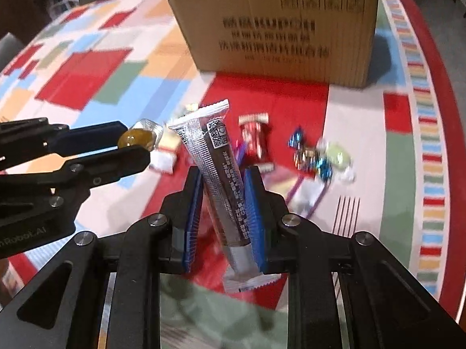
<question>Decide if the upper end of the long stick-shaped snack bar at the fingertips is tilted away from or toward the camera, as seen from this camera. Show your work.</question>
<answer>Ends: upper (199, 106); lower (251, 289)
Axis, lower to upper (right, down, forward): x=-0.25, y=-0.95, z=-0.19
Result: toward the camera</answer>
